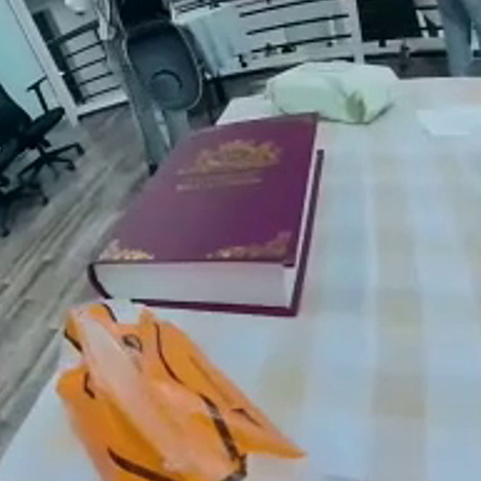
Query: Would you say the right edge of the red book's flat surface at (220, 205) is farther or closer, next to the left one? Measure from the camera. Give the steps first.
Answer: Normal (right, down, forward): (-0.20, -0.79, -0.58)
Result: closer
